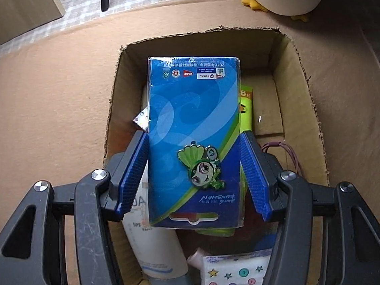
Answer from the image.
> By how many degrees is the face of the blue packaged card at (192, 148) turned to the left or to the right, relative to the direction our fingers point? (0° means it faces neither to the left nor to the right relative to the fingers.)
1° left
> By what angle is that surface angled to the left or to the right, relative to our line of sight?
1° left
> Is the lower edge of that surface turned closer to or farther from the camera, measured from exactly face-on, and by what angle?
2° farther
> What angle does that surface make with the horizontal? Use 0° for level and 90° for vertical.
13°
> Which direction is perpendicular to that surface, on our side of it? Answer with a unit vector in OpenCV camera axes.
(-0.02, 0.00, -1.00)
